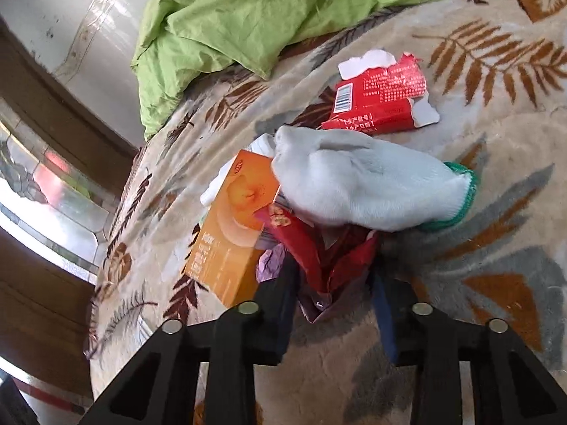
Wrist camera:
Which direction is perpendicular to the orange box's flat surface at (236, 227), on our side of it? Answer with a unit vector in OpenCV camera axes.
(-0.35, -0.21, -0.91)
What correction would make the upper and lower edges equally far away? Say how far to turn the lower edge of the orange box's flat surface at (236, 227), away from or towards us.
turn it away from us by 11 degrees
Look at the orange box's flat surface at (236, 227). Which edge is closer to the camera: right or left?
right
